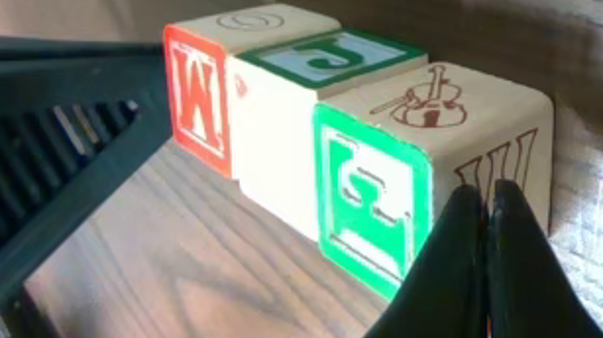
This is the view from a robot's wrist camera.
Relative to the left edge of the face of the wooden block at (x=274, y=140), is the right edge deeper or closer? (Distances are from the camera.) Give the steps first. Normal (right, down, forward): (-0.82, 0.29, -0.49)
Result: closer
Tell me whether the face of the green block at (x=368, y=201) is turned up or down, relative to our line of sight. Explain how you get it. Normal (right, down, forward): (-0.82, 0.30, -0.49)
Result: down
